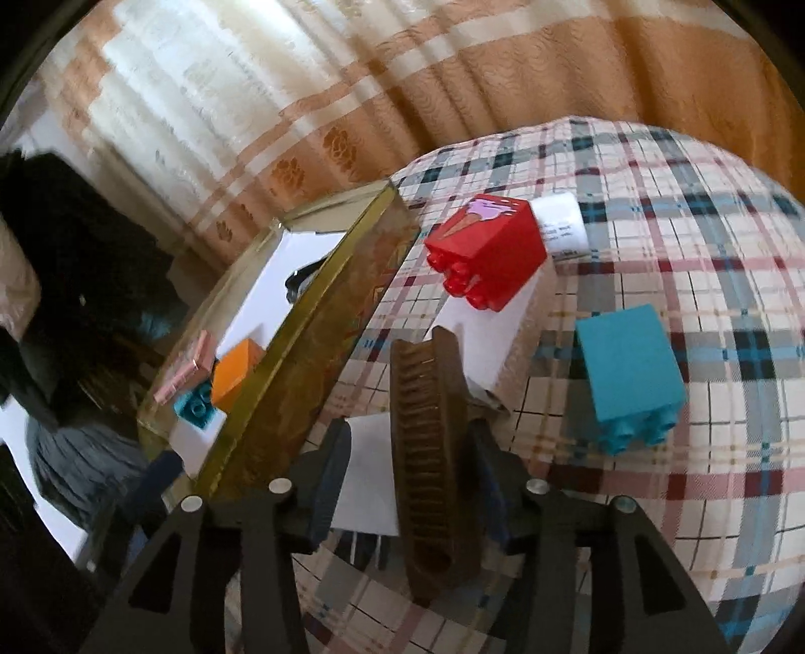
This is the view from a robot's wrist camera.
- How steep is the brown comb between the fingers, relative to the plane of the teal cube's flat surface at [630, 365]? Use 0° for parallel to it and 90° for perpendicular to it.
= 13 degrees
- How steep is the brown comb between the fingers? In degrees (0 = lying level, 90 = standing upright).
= 14 degrees
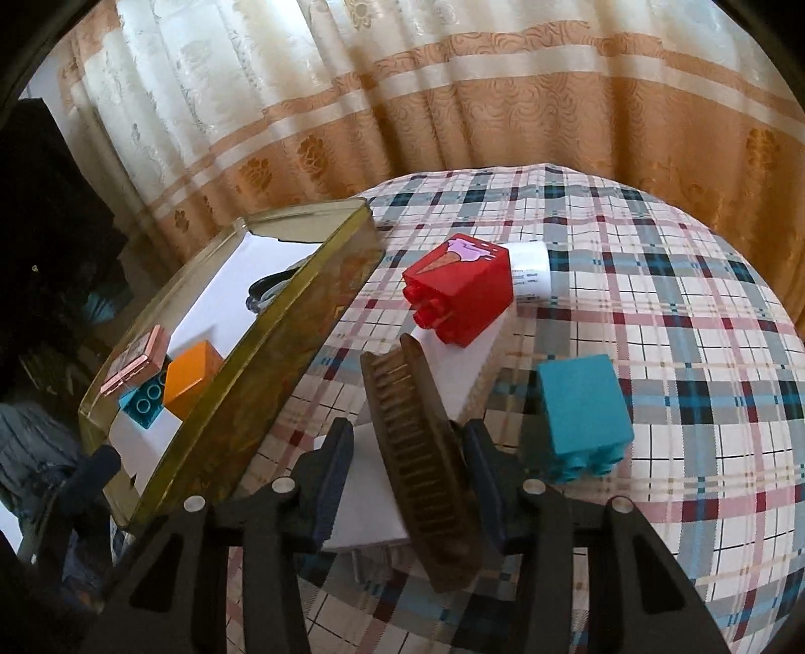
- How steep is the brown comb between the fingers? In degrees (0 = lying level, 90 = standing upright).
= 16 degrees
